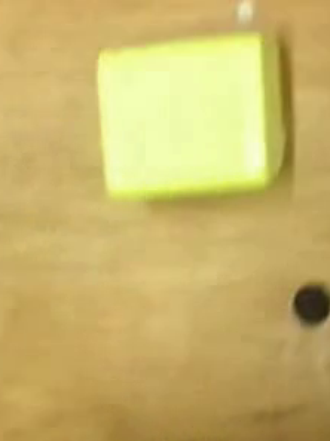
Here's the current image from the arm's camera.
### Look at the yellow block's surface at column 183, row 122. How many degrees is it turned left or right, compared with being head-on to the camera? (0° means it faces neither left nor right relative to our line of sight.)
Left by 11°.

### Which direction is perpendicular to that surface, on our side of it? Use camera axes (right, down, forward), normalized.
[-0.21, -0.03, -0.98]

